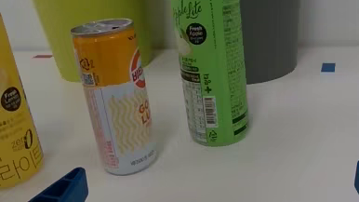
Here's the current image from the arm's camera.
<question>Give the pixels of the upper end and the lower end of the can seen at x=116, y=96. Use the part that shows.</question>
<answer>x=101, y=20 and x=131, y=173</answer>
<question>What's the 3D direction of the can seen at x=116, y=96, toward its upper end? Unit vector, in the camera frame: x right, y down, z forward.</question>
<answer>[-0.13, -0.91, -0.39]</answer>
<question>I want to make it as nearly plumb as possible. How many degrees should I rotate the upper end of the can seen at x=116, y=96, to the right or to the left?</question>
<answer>turn it 1 degree to the left</answer>
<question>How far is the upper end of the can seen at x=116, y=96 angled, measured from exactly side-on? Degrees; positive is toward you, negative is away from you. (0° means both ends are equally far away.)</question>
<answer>21</answer>
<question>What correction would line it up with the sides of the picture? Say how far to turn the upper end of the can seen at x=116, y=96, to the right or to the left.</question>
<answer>turn it 11 degrees to the right</answer>
